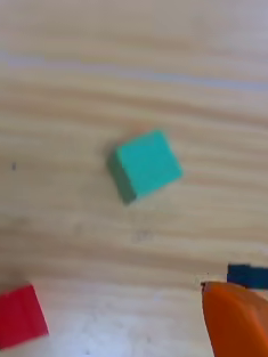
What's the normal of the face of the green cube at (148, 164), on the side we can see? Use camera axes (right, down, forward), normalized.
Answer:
(0.22, -0.23, -0.95)
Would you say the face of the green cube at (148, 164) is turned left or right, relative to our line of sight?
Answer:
right
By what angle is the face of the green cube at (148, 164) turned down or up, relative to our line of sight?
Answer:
up by 15 deg
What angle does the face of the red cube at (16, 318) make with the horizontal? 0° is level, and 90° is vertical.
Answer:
1 deg
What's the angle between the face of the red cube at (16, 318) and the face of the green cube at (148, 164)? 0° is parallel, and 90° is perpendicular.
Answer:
1 deg
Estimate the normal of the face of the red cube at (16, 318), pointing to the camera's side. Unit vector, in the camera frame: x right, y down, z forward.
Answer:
(0.21, -0.23, -0.95)
